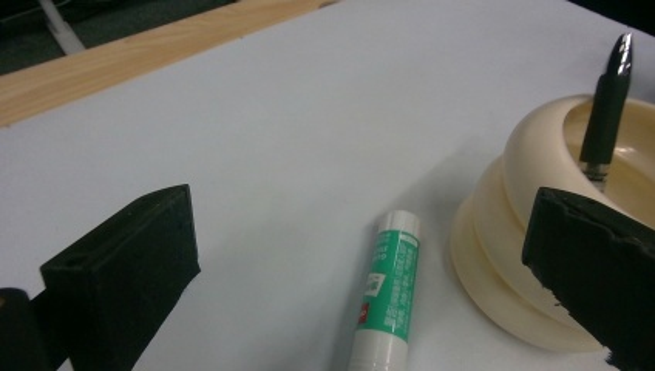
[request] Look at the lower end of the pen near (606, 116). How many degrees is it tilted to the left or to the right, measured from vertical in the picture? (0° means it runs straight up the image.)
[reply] 14 deg left
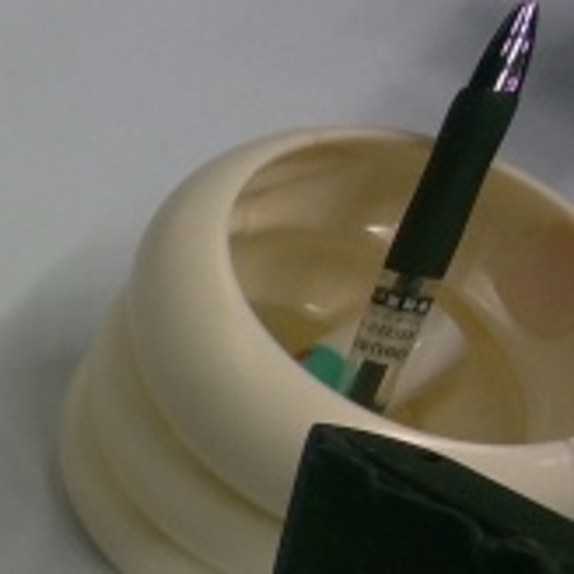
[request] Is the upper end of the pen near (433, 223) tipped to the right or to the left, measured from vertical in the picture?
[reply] Right
